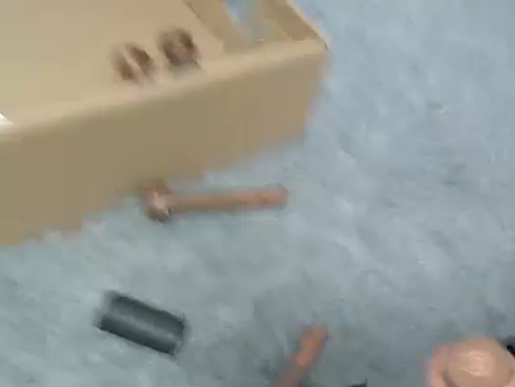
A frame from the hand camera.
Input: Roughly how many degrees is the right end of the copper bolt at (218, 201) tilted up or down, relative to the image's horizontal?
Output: 3° up
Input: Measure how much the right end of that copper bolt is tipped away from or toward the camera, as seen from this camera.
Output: 18° away
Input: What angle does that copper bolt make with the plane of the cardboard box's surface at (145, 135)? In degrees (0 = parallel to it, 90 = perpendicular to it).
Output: 17°
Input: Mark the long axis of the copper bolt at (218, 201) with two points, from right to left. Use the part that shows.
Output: (287, 198) and (143, 205)
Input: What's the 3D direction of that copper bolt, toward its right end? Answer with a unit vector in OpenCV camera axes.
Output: [0.93, -0.06, 0.36]
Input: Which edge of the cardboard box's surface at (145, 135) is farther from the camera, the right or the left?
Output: right
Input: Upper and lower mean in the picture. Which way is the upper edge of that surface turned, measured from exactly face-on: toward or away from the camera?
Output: toward
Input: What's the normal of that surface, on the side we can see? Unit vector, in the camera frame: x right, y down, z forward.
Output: [0.54, 0.69, -0.49]
